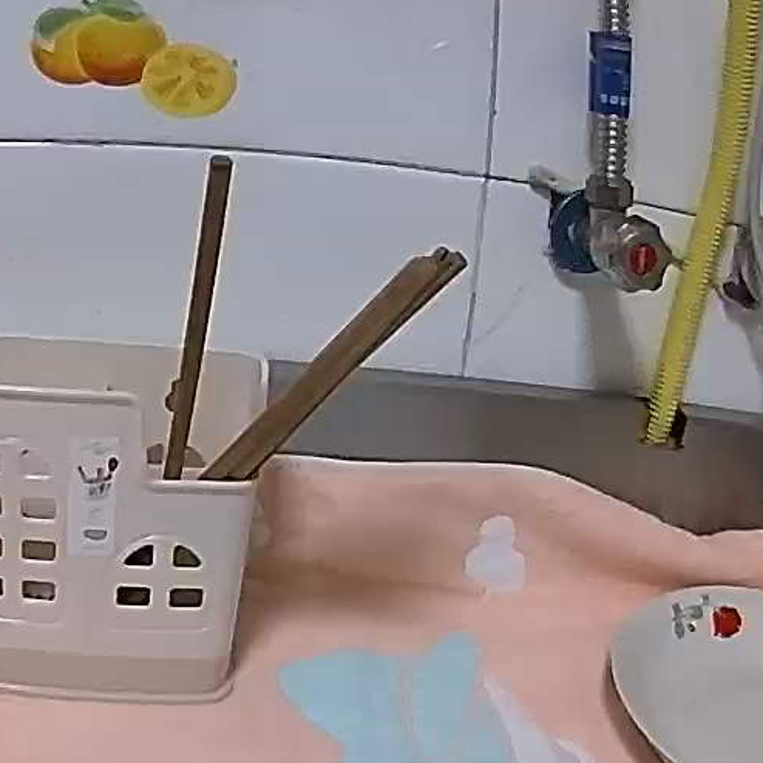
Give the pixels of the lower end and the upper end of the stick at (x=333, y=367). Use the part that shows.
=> (x=212, y=487) and (x=451, y=245)
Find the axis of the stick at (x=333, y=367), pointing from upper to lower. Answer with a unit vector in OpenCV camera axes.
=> x=-0.65, y=0.61, z=0.46
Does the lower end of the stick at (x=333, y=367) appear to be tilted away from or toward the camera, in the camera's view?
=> away
